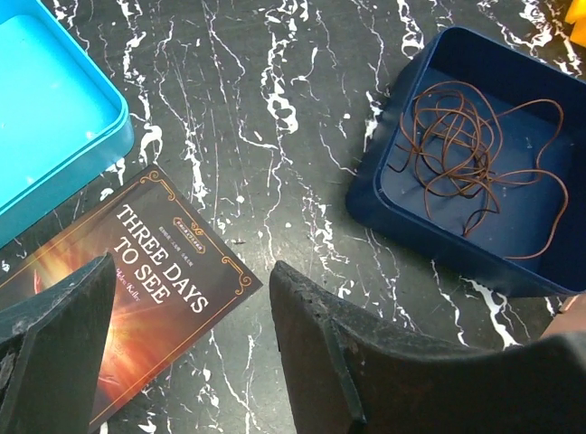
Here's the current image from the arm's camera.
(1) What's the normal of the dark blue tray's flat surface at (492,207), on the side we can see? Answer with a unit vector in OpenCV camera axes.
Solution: x=0.27, y=-0.21, z=-0.94
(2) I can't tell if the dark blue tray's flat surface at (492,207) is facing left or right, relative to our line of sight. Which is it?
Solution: Right.
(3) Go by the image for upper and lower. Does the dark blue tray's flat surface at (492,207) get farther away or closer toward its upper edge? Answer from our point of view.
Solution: Farther away.
